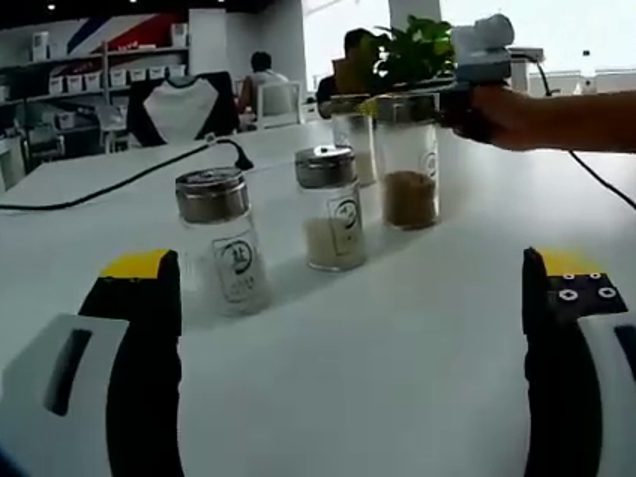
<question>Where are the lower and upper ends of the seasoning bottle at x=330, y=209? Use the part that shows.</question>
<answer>x=337, y=271 and x=324, y=146</answer>
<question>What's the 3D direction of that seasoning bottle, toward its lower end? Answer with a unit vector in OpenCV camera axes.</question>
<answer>x=0.10, y=0.90, z=0.42</answer>
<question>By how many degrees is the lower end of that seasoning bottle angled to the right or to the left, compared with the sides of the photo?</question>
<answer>right by 6°</answer>
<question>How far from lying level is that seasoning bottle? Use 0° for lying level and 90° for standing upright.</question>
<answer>89°</answer>
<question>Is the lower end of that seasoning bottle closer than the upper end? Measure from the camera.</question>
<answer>no</answer>
